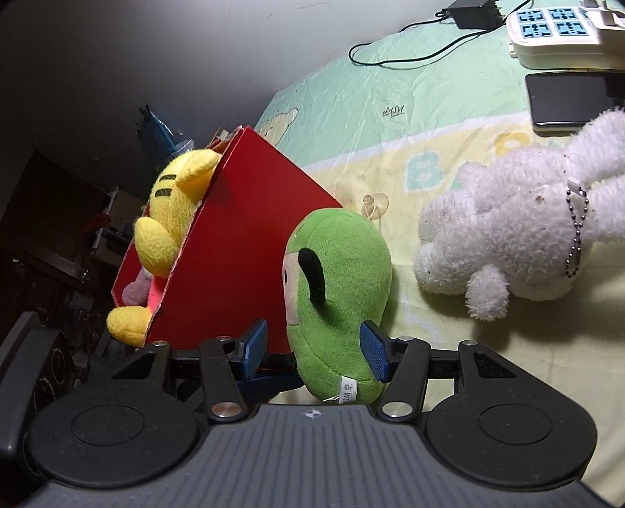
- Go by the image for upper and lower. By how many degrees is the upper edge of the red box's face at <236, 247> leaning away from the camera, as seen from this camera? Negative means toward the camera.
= -1
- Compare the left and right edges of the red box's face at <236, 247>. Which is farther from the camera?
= The right edge
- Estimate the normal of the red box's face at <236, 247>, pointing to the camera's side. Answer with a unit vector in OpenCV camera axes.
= [0.69, 0.04, -0.73]
